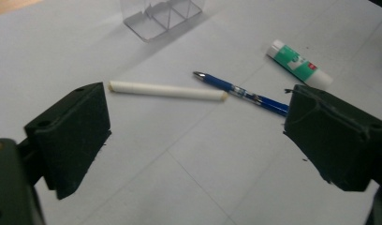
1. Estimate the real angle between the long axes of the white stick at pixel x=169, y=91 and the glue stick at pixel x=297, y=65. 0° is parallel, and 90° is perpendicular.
43°
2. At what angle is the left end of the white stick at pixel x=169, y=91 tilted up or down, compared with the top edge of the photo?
Up by 5°
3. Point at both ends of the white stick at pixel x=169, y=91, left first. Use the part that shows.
x=109, y=86 and x=227, y=96
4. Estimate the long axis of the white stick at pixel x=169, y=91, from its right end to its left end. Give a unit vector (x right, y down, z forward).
x=-0.99, y=-0.08, z=-0.11
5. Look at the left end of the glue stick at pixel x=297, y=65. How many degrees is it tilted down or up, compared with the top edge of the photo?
Up by 37°
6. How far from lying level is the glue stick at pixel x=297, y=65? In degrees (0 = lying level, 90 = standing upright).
1°
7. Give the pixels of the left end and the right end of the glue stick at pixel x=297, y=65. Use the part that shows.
x=271, y=45 and x=326, y=87
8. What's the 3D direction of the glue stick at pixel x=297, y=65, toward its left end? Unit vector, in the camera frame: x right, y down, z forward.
x=-0.70, y=-0.68, z=0.22
